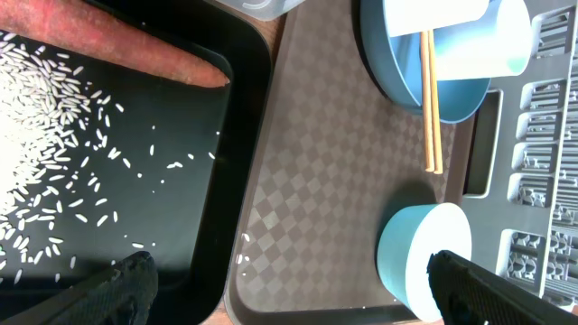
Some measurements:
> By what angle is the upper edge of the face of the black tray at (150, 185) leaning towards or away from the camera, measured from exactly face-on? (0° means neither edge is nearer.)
6° towards
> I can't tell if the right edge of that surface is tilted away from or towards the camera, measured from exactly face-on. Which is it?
away
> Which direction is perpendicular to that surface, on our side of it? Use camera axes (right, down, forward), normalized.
(0.55, 0.04, -0.84)
